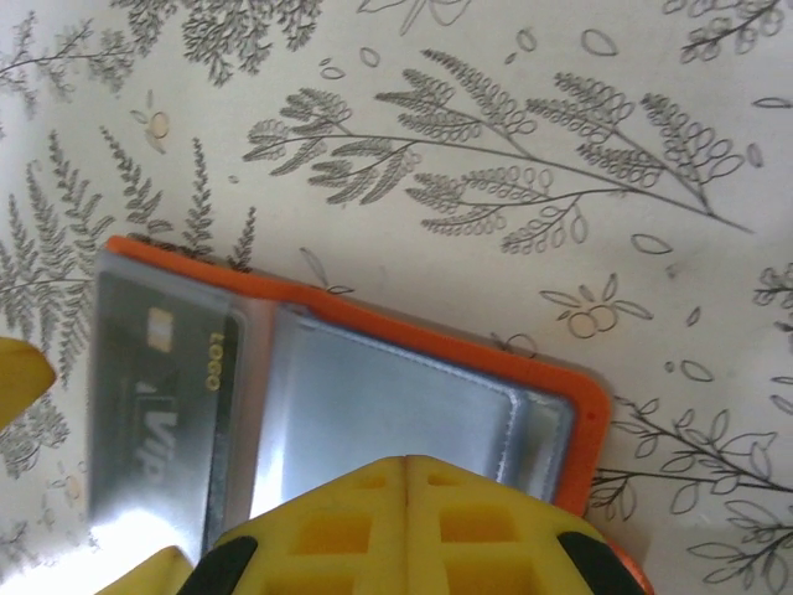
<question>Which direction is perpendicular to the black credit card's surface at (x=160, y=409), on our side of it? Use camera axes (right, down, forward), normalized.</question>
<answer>x=-0.47, y=0.14, z=-0.87</answer>
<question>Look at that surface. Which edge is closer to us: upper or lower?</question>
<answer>the upper edge</answer>
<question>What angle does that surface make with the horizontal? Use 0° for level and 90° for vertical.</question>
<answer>1°</answer>
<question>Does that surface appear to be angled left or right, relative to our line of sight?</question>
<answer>left</answer>
